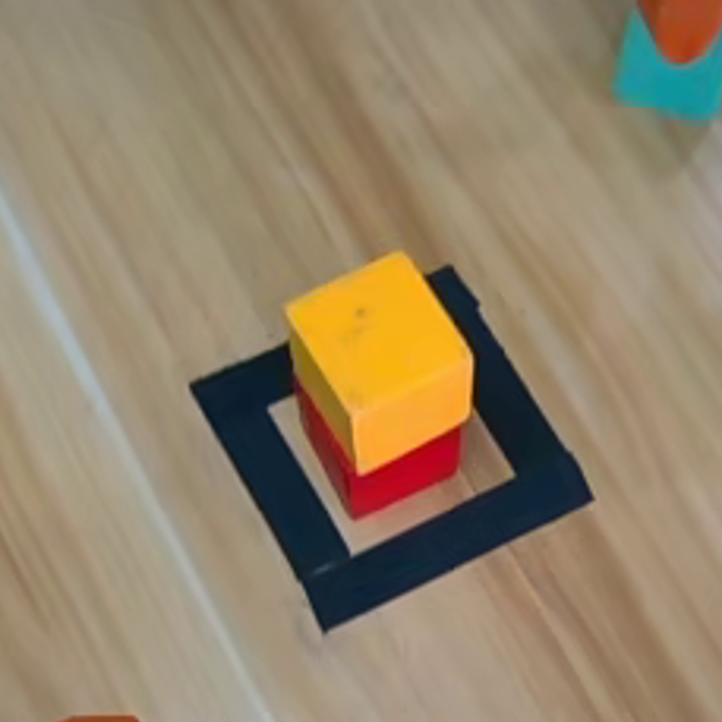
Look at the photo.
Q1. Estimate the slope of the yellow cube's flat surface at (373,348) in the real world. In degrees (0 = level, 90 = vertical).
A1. 1°

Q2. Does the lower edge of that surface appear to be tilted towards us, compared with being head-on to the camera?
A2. yes

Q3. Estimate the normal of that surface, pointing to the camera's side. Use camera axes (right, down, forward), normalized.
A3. (-0.04, -0.51, -0.86)

